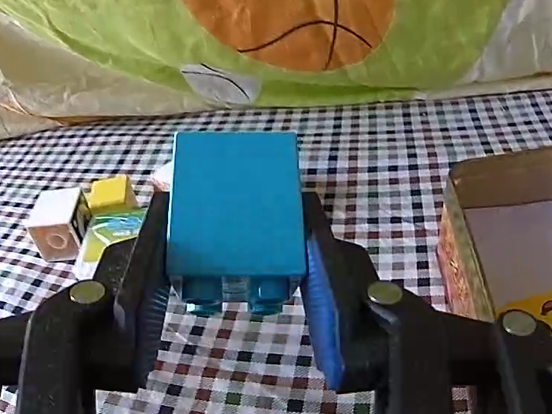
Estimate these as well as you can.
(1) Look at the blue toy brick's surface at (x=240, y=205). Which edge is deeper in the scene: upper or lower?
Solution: Upper
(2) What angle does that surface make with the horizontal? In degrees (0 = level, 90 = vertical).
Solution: 26 deg
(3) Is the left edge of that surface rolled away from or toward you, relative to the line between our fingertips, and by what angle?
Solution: Away by 2 deg
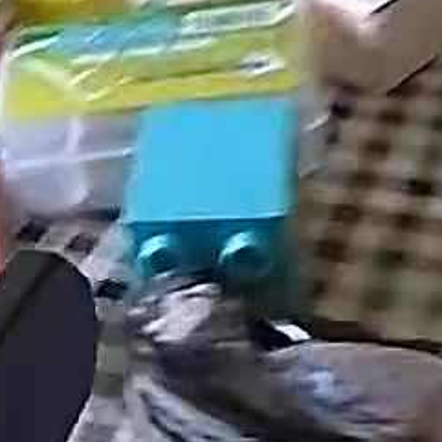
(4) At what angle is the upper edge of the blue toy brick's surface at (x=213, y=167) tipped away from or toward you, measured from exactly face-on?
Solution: Away by 51 deg
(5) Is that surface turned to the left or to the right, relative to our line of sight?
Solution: Left
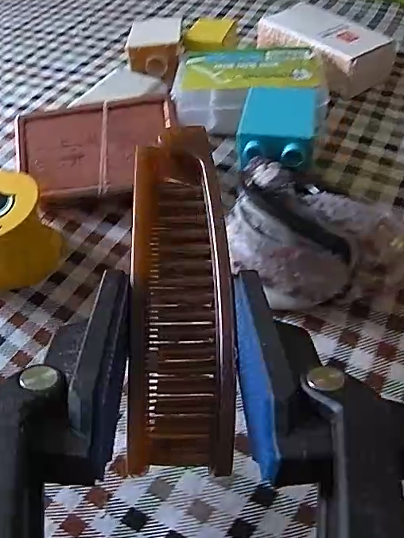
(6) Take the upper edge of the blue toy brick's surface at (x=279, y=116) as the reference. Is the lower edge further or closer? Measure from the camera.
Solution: Closer
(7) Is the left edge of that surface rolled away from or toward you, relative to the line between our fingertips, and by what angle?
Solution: Away by 8 deg
